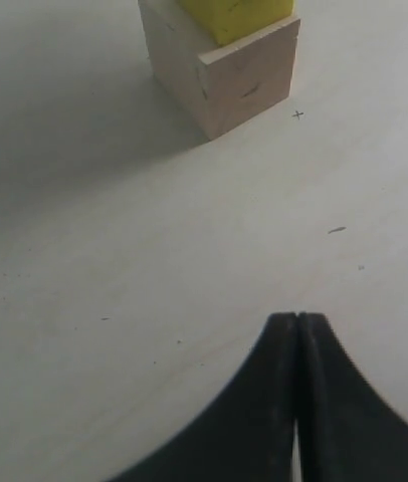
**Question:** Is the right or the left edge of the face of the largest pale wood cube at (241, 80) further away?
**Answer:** Right.

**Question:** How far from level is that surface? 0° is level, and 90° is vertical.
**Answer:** 89 deg.

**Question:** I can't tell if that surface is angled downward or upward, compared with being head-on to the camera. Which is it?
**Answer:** Down.

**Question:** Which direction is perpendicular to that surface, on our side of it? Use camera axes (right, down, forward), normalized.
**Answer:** x=0.52, y=0.77, z=-0.37

